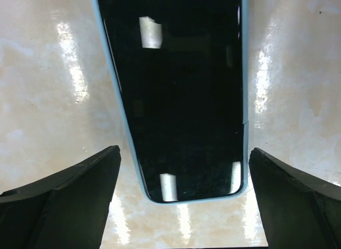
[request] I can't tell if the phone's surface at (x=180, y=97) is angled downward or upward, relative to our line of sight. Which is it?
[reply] downward
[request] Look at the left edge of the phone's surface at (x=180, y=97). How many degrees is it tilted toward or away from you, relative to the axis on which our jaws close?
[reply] 1 degree toward me
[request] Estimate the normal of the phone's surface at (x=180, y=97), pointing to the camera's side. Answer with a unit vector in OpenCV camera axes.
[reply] [-0.03, 0.42, -0.91]
